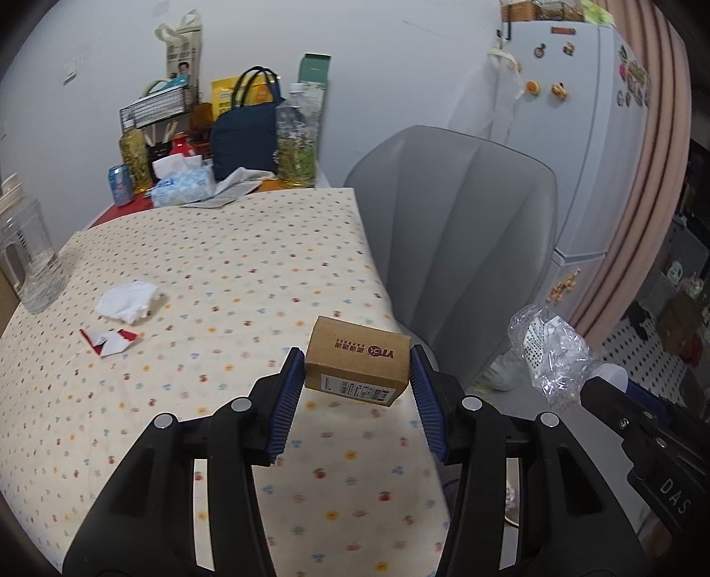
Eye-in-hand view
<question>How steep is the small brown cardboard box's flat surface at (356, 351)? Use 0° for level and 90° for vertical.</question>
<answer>11°</answer>
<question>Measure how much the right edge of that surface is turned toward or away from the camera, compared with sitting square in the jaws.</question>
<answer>away by 4°</answer>
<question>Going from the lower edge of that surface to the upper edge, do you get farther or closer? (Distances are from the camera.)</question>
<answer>farther</answer>
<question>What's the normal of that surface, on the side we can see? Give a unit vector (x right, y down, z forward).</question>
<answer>x=0.09, y=-0.63, z=-0.77</answer>
